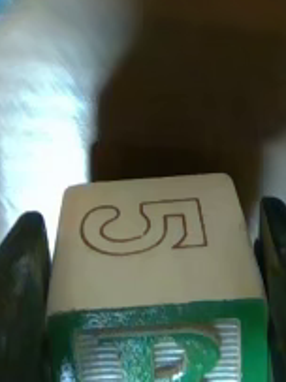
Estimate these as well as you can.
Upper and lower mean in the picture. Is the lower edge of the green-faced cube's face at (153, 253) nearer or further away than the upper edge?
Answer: nearer
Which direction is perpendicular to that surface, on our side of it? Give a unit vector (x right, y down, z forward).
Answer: x=-0.07, y=-0.84, z=-0.54
